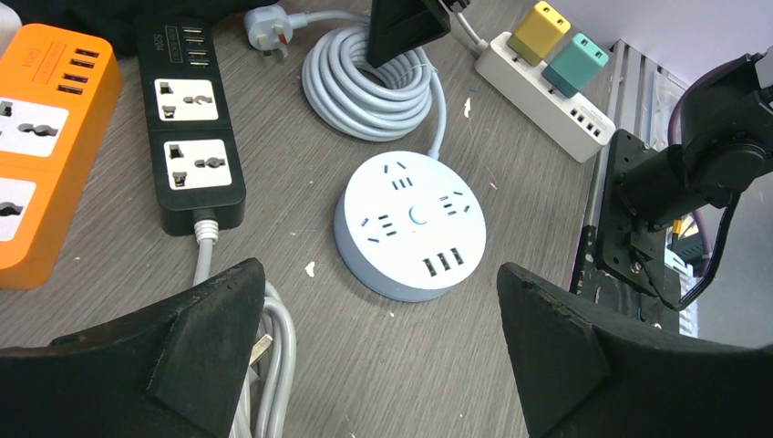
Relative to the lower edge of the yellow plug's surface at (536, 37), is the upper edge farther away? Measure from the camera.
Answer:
No
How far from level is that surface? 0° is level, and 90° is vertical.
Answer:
89°
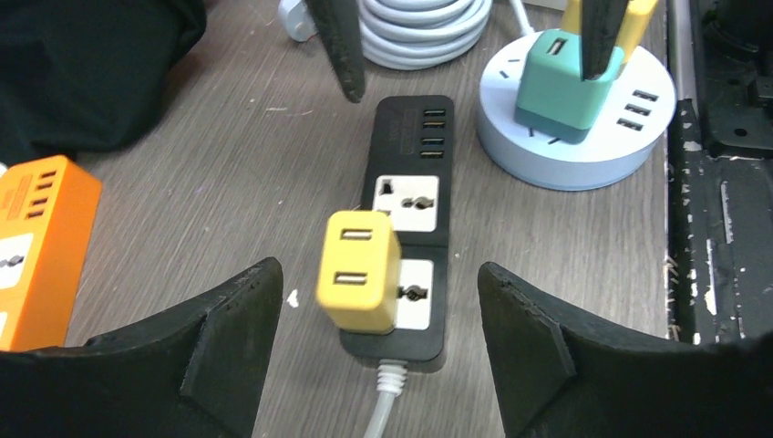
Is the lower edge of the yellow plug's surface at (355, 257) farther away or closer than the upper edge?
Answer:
Closer
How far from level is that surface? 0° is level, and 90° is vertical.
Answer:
2°
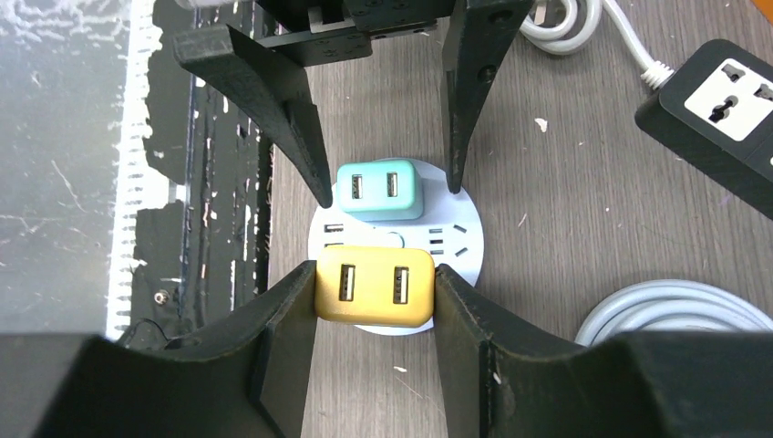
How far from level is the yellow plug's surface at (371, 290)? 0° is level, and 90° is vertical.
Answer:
10°
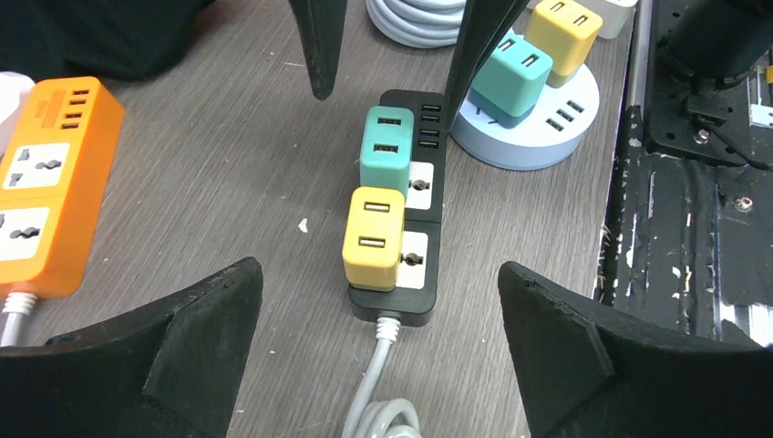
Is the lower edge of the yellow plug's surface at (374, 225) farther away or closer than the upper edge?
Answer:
Closer
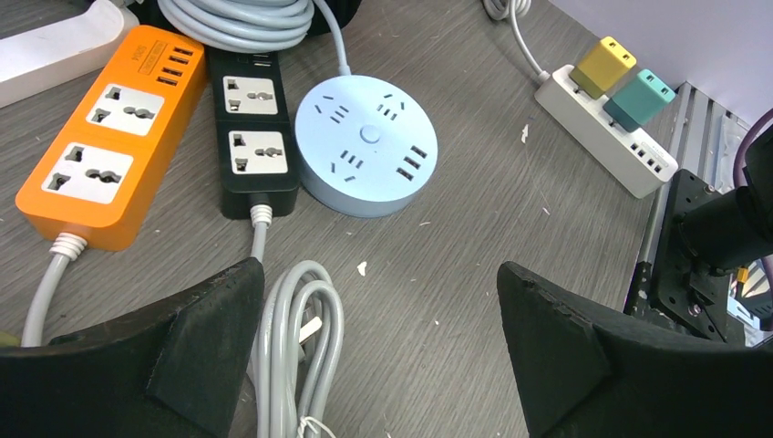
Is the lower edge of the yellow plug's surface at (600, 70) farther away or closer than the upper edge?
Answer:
Farther away
